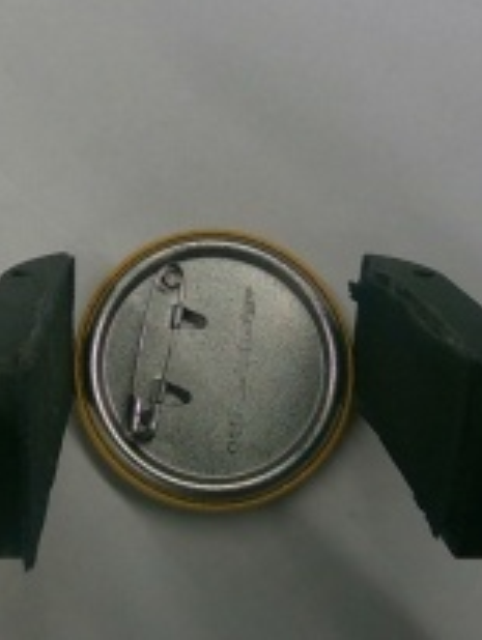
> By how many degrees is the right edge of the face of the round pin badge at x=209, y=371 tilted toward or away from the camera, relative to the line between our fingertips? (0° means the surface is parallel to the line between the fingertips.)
2 degrees toward
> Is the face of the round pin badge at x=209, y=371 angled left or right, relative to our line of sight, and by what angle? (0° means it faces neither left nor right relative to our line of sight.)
3 degrees right
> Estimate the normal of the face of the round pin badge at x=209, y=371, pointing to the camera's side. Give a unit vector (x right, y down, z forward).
(0.09, -0.16, -0.98)
